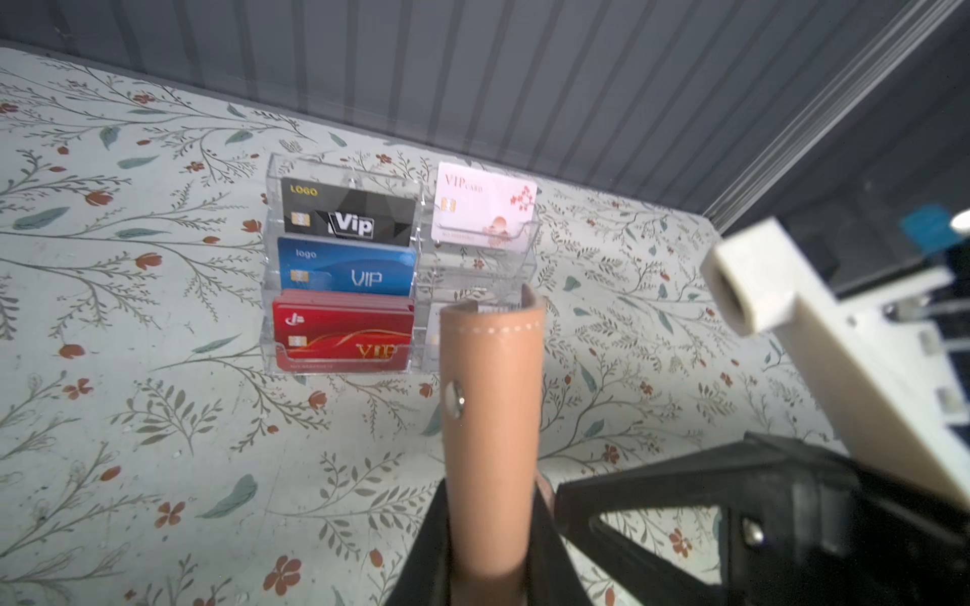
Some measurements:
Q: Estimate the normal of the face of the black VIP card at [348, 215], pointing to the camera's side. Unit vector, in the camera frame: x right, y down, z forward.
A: x=0.24, y=0.65, z=-0.72
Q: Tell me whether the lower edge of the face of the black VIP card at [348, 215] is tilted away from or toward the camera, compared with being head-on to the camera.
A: Away
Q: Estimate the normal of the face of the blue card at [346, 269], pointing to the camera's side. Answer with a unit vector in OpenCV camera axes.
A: x=0.24, y=0.61, z=-0.76
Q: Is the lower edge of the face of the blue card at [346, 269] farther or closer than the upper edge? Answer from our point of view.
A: Farther
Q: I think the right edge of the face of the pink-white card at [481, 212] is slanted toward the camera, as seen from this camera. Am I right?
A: Nope
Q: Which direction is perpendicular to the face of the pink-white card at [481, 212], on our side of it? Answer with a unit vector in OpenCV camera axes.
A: x=0.34, y=0.27, z=-0.90
